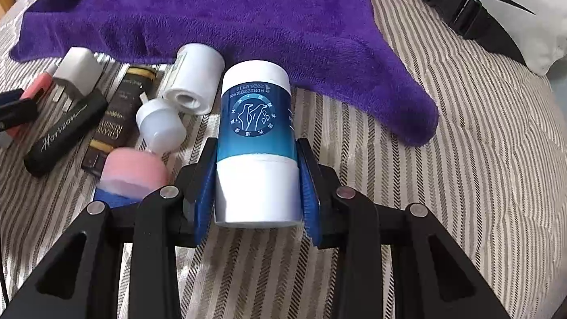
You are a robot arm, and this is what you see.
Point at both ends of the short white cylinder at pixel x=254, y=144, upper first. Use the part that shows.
x=253, y=60 and x=256, y=227
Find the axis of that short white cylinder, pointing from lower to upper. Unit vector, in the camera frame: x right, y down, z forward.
[-0.06, -0.96, 0.29]
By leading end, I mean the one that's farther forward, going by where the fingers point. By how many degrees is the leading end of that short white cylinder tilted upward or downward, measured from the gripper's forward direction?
40° up
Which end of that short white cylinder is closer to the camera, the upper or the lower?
lower
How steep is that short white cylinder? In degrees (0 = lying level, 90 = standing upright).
3°
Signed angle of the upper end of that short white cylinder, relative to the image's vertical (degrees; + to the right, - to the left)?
-1
